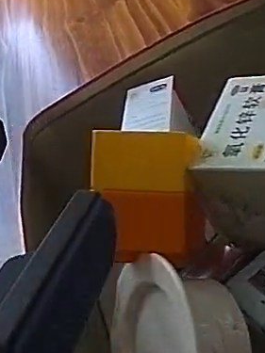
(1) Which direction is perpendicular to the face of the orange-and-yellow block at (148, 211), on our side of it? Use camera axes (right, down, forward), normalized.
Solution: [-0.35, 0.06, -0.94]
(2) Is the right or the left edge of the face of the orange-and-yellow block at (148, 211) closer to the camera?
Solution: Right.
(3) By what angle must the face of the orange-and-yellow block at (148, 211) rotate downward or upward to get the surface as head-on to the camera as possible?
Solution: Turn it up by 7 degrees.
